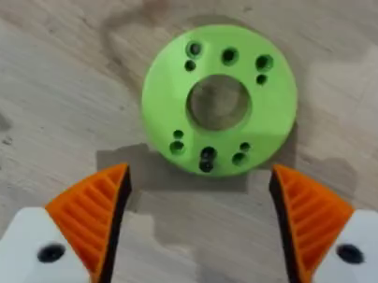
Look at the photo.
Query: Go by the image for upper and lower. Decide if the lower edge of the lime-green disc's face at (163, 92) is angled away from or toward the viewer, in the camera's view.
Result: Away.
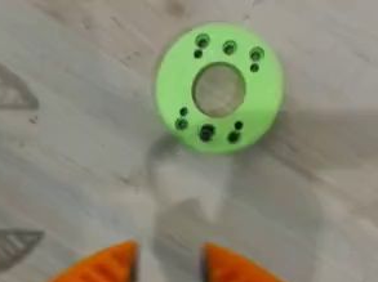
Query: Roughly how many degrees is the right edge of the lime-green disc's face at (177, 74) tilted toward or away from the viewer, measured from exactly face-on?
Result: Toward by 3 degrees.
